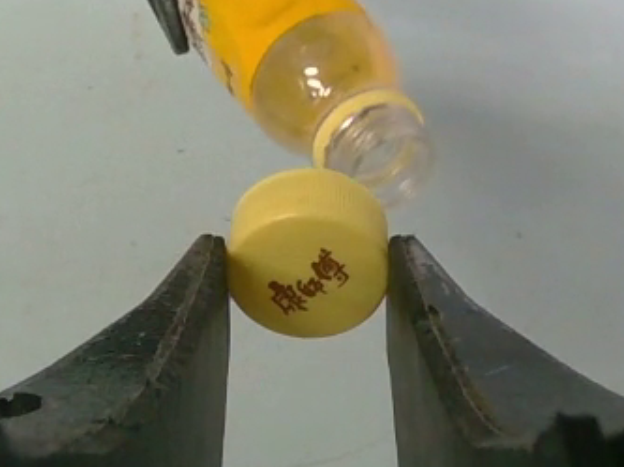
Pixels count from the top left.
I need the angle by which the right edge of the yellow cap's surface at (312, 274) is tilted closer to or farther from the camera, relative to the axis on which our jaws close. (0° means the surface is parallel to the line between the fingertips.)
0°
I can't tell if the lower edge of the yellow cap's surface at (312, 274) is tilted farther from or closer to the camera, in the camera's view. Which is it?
farther
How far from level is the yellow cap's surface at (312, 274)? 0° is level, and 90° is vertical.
54°
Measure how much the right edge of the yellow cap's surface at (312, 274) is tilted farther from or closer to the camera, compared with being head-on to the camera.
1° closer
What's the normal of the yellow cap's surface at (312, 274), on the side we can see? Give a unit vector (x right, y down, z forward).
x=-0.01, y=0.50, z=-0.87
